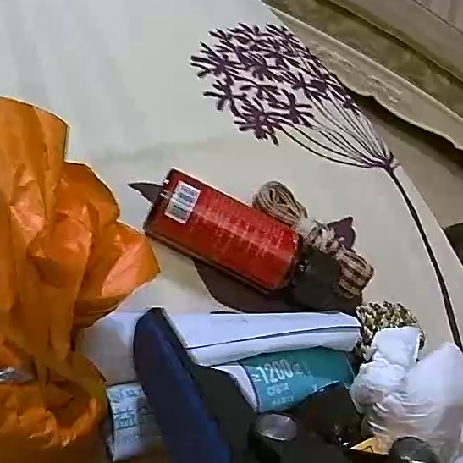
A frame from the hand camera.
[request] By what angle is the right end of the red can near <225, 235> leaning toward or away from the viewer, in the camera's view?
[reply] away from the viewer by 7 degrees
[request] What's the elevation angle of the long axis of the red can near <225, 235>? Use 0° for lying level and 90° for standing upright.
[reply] 1 degree
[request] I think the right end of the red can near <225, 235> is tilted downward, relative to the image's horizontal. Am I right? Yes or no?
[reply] yes
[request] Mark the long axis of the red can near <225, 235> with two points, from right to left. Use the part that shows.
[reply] <295, 268> and <153, 203>
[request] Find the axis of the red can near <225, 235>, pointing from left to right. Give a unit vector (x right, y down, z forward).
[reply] (0.91, 0.40, 0.13)
